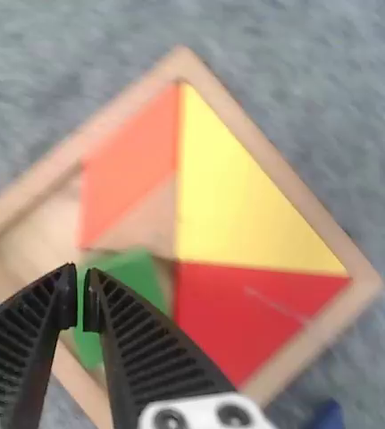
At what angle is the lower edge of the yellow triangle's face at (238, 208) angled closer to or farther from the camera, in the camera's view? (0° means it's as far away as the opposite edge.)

closer by 5°

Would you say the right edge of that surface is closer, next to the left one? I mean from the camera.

no

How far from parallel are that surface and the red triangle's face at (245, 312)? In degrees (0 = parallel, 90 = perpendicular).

1°

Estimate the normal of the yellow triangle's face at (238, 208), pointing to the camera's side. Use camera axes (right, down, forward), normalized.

x=0.26, y=-0.07, z=-0.96

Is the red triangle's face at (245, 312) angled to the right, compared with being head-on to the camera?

yes

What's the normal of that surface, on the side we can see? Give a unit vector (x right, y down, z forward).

x=0.24, y=-0.06, z=-0.97

